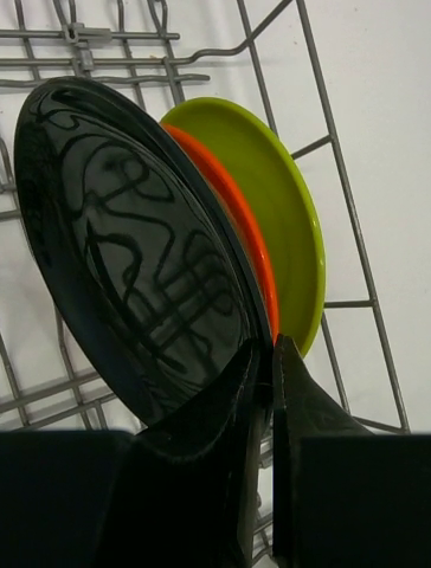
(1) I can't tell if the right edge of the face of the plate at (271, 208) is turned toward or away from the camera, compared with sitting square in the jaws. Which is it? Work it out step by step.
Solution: Normal (right, down, forward): x=-0.72, y=0.17, z=-0.67
Line between the fingertips: x=0.99, y=-0.01, z=-0.16
Result: Toward.
